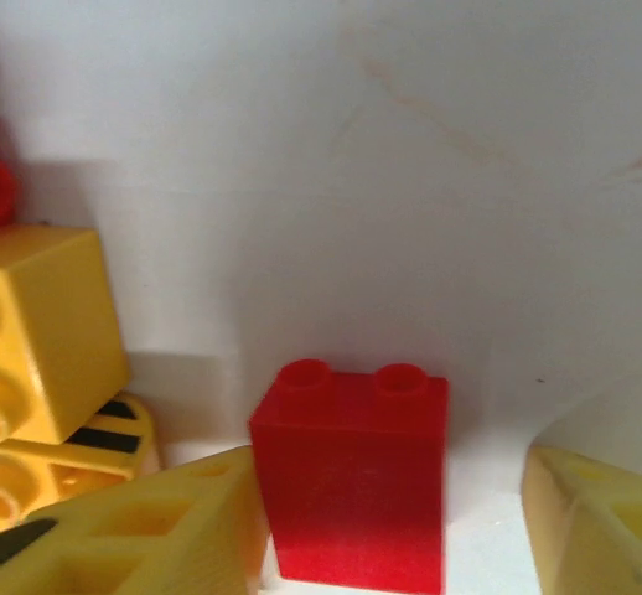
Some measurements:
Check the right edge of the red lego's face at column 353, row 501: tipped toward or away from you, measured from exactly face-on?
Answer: toward
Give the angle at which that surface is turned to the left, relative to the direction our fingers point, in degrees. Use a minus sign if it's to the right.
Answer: 6
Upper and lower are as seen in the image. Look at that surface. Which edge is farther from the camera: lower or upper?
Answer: lower
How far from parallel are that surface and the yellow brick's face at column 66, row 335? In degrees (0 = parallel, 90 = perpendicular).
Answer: 87 deg
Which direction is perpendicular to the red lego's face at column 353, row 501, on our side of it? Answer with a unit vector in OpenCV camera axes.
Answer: [-0.24, 0.42, -0.87]
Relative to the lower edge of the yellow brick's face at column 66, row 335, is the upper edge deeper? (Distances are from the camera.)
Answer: no
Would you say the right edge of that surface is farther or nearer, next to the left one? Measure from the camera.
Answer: farther
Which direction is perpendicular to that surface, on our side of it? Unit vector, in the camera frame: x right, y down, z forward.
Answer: [0.96, 0.10, -0.28]
